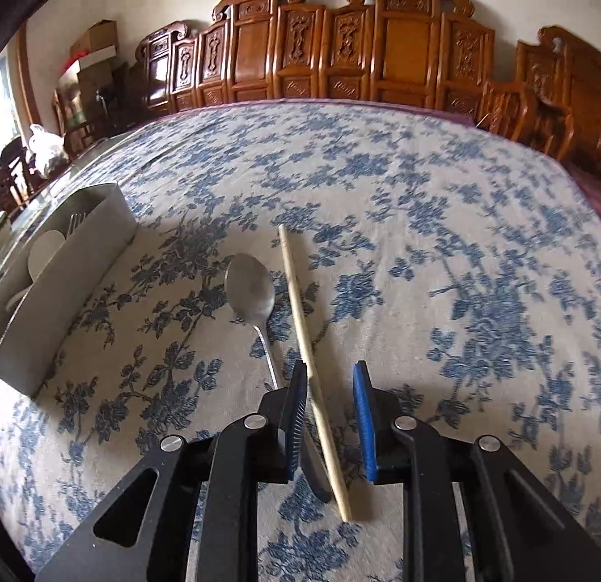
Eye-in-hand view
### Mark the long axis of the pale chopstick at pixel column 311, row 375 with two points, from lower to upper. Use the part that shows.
column 348, row 521 and column 281, row 225

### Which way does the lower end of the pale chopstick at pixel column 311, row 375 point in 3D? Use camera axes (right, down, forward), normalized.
(0.17, 0.76, -0.63)

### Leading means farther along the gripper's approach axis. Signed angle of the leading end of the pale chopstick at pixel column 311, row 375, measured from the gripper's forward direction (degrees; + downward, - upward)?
-39

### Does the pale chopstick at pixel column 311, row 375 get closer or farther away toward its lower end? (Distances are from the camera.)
Closer.

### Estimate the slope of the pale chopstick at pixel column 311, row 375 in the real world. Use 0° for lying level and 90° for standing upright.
0°.

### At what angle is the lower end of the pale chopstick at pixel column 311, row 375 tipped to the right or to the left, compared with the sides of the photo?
13° right.

